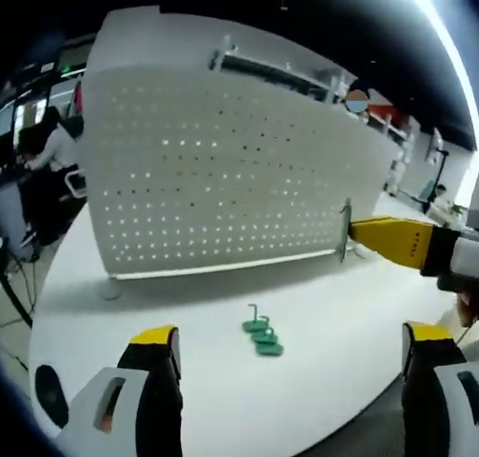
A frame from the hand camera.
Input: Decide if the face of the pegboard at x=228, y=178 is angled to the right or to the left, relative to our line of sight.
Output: Right
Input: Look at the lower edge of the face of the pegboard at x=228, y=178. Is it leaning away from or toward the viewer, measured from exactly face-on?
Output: Away
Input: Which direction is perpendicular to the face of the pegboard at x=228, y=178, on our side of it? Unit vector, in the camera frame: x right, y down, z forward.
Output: x=0.32, y=0.51, z=-0.80
